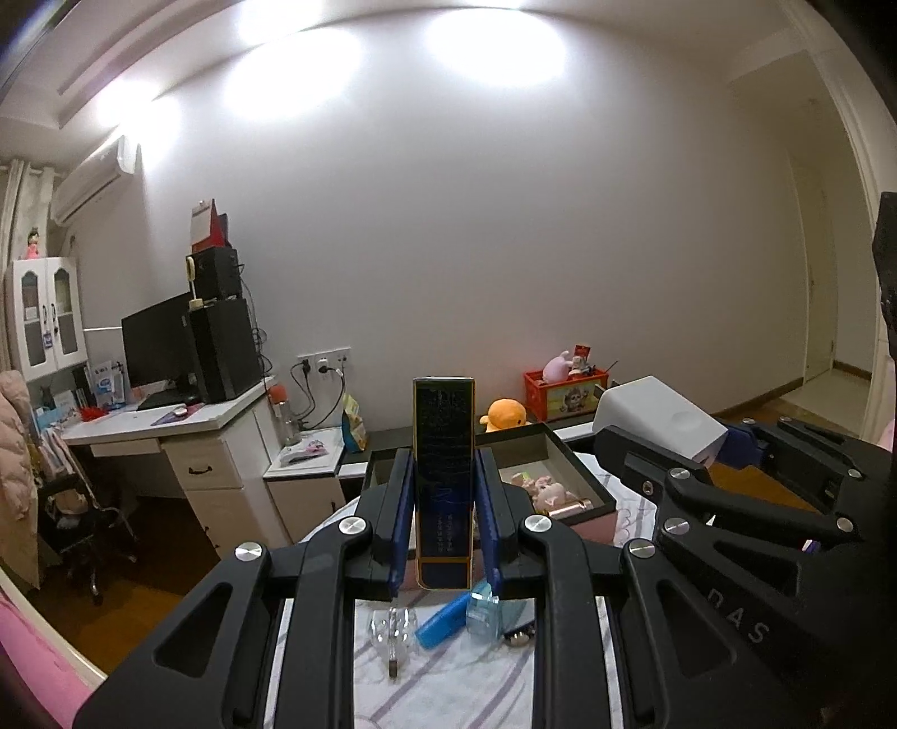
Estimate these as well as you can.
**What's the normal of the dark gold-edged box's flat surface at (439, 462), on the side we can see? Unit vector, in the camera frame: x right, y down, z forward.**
x=0.01, y=0.04, z=-1.00

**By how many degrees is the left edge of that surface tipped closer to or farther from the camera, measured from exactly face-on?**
farther from the camera by 1 degree

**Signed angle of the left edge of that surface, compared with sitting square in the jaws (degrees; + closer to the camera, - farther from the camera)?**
-2

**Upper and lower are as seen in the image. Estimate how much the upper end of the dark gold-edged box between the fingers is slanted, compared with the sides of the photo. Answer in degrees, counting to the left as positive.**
0

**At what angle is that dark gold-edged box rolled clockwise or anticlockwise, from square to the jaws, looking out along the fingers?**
anticlockwise by 1 degree

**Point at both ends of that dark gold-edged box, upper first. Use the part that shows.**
(444, 377) and (445, 589)

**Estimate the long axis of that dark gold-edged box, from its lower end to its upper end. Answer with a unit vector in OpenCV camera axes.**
x=-0.01, y=-1.00, z=-0.03

